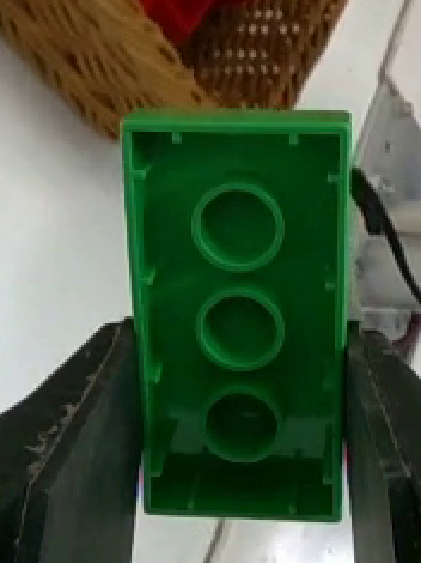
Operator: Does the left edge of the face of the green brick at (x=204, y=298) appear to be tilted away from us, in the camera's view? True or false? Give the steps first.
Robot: Normal (right, down, forward): x=-0.15, y=0.33, z=-0.93
Result: True
